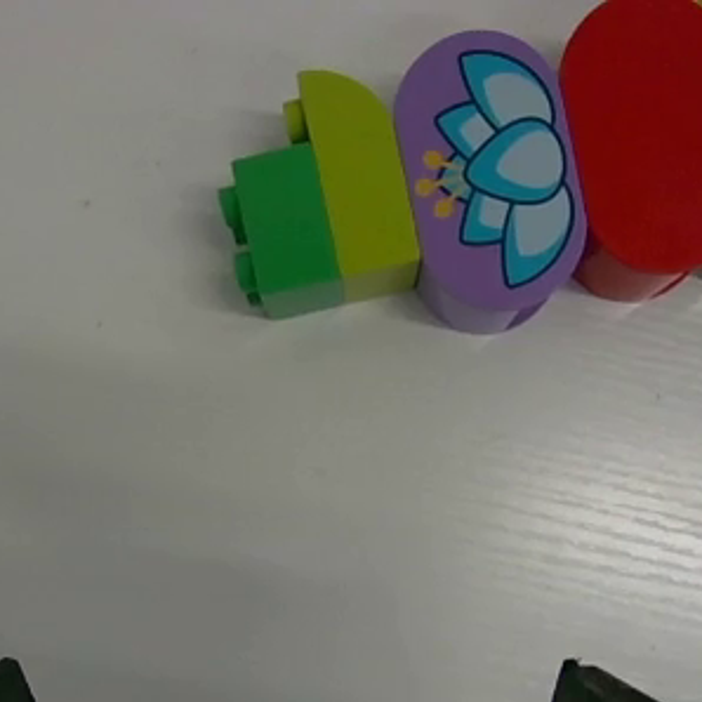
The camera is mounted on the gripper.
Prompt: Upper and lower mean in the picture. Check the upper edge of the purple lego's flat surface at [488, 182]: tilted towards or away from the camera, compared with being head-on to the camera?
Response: away

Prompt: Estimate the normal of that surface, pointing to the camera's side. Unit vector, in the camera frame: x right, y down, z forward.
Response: (-0.02, -0.15, -0.99)

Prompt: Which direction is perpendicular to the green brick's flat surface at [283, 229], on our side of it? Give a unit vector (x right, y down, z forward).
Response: (-0.04, -0.14, -0.99)

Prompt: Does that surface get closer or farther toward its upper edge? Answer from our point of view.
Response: farther

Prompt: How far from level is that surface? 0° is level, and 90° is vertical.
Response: 1°

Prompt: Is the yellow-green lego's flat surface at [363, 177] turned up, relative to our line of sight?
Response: yes

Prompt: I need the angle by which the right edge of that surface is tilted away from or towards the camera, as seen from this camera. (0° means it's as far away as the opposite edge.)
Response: 1° towards

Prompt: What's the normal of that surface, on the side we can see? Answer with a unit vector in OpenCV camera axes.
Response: (-0.02, -0.17, -0.99)

